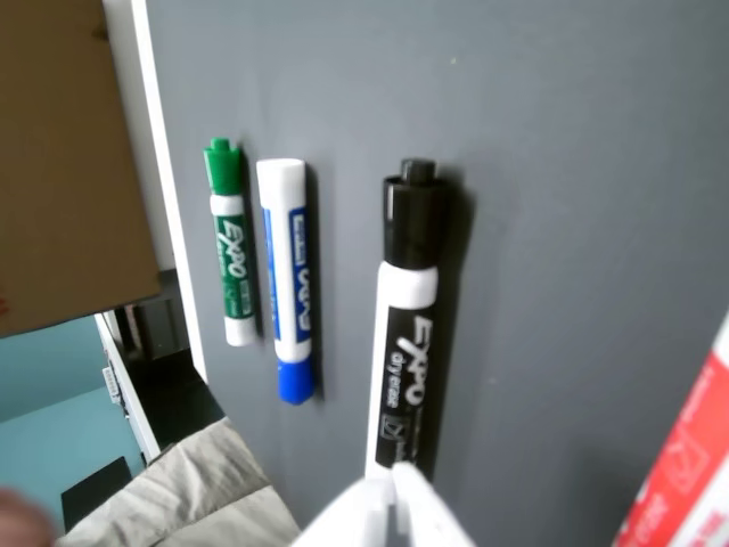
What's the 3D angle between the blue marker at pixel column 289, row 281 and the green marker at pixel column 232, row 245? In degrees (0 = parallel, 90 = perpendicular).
1 deg
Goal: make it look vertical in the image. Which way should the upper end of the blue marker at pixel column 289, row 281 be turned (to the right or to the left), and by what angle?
Turn it right by 3 deg
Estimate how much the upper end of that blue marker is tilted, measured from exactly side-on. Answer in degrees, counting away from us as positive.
-26
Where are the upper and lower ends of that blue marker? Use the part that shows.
column 281, row 159 and column 296, row 404
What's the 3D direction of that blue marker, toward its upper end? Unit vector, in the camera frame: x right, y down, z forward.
x=0.02, y=-0.92, z=-0.39
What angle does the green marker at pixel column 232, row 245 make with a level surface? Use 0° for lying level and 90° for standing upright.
1 deg
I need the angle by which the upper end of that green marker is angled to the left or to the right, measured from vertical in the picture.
Left by 7 deg
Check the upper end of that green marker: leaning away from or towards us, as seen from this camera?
Towards
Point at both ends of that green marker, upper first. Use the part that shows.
column 220, row 138 and column 243, row 345
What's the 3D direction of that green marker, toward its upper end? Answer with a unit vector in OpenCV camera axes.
x=0.03, y=-0.92, z=-0.40
